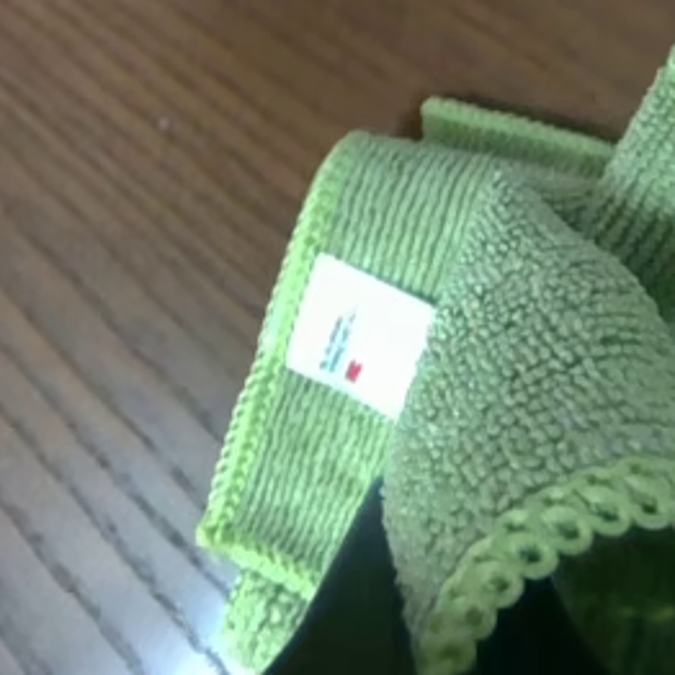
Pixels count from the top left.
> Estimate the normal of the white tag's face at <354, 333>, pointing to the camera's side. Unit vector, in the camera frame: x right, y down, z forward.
x=-0.45, y=0.12, z=-0.88
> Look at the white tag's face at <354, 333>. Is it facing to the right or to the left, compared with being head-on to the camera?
Left.
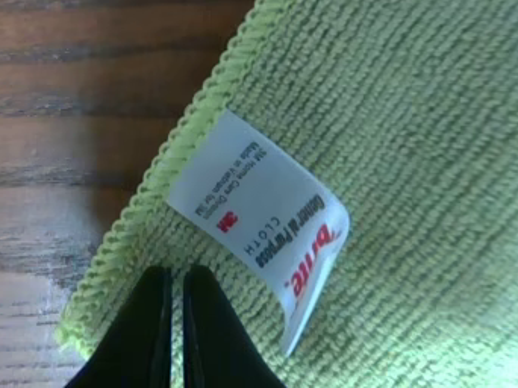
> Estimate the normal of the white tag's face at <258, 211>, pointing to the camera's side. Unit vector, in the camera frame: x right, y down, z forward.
x=0.01, y=0.24, z=-0.97
